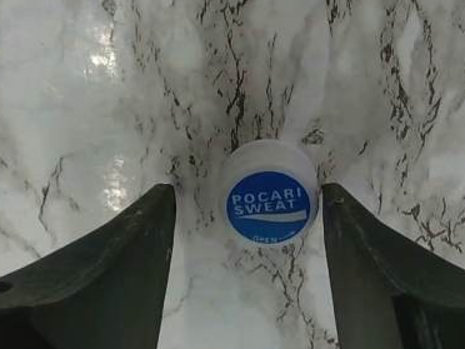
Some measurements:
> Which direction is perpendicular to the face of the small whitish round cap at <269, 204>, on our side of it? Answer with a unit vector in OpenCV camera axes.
[-0.07, 0.44, -0.89]
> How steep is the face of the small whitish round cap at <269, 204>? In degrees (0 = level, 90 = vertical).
2 degrees
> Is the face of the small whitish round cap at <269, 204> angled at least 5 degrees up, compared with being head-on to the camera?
no
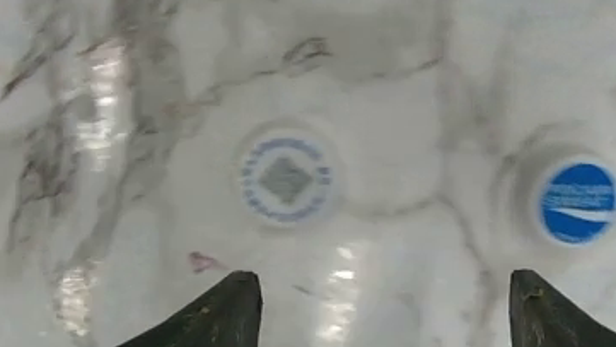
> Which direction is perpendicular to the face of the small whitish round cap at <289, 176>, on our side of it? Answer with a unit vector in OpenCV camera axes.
[-0.01, 0.24, -0.97]
